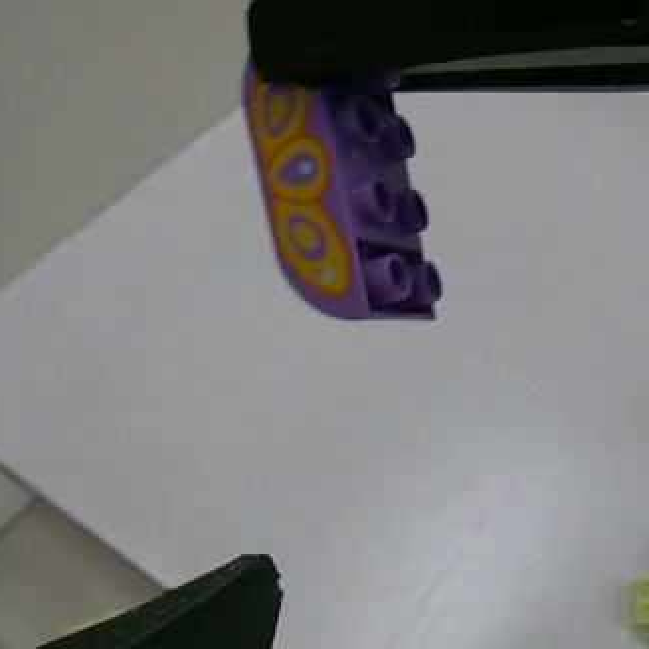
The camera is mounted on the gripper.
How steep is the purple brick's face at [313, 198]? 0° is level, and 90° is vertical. 48 deg
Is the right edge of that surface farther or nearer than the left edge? nearer
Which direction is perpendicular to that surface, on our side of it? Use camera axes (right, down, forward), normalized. x=-0.58, y=0.04, z=-0.82
